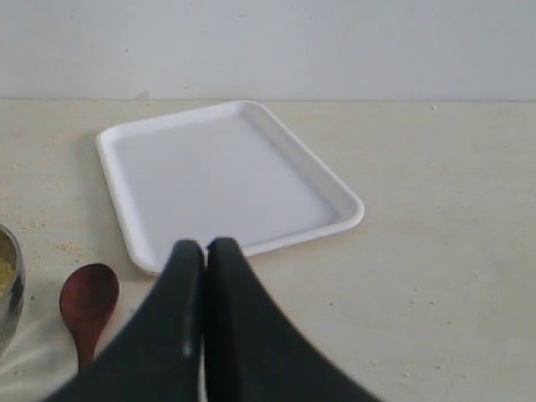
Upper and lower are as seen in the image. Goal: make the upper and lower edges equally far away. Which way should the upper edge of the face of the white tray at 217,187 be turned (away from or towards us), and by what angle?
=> turn it towards us by 57 degrees
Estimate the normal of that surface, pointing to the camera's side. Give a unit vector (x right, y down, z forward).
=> (-0.01, -0.83, -0.56)
